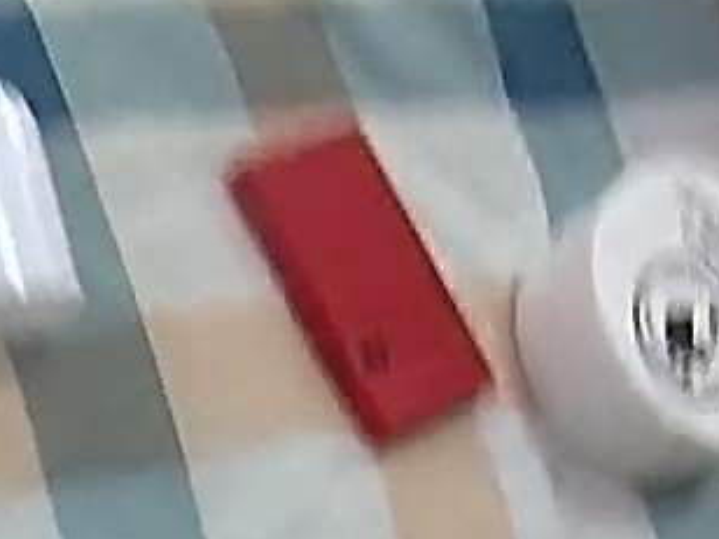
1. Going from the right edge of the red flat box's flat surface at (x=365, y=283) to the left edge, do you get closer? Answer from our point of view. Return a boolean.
True
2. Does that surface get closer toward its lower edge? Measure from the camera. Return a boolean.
True
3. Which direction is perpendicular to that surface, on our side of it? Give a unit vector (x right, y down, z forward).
(0.46, -0.33, -0.82)
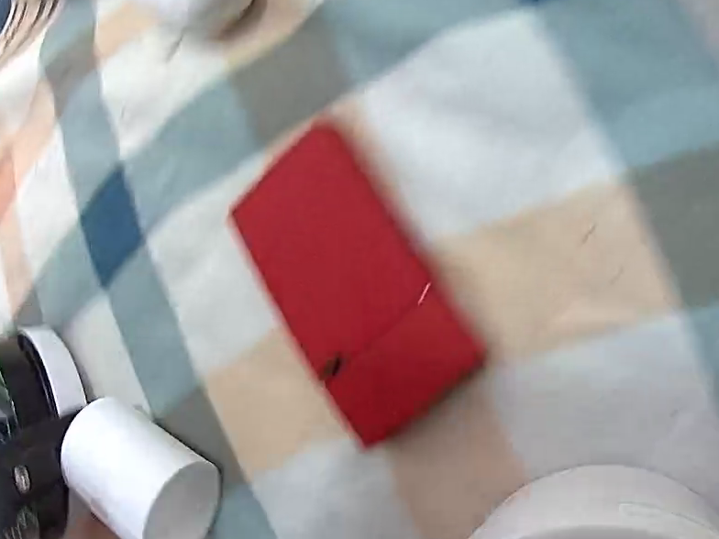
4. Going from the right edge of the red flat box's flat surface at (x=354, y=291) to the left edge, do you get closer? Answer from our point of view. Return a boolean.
False
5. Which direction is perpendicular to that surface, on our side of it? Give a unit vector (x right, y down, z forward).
(-0.49, -0.06, -0.87)
